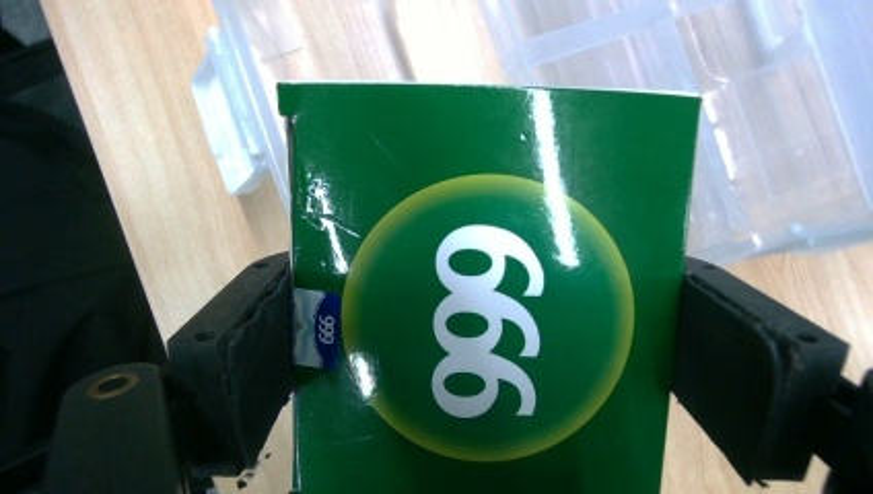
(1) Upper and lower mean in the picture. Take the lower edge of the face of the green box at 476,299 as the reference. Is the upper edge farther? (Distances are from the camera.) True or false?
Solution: false
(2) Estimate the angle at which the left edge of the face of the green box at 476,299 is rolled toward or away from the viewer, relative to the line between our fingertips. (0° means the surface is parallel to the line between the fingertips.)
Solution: 1° away
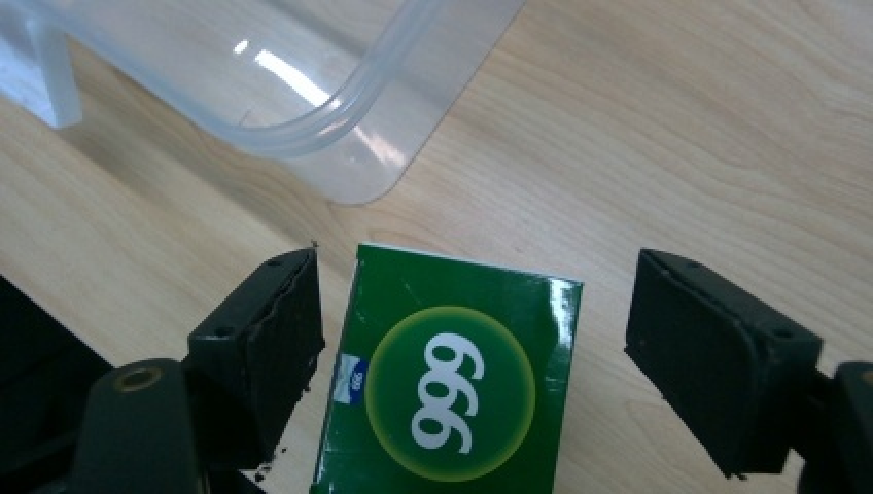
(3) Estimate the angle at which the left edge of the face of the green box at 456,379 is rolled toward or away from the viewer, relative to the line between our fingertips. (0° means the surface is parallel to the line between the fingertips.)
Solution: 5° away
